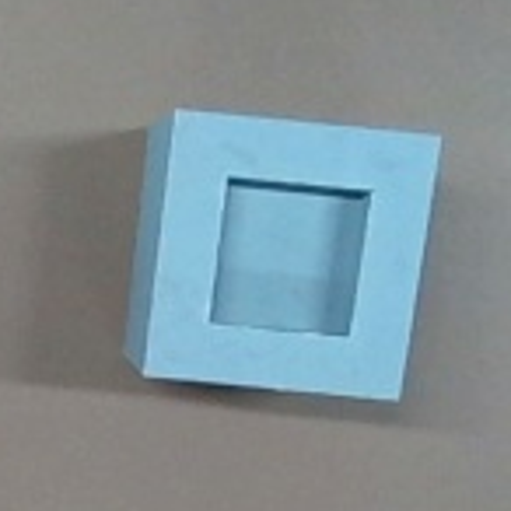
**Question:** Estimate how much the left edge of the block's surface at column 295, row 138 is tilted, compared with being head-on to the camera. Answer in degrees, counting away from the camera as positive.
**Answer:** -12

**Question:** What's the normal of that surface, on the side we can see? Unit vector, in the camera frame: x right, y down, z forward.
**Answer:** [0.19, 0.03, -0.98]

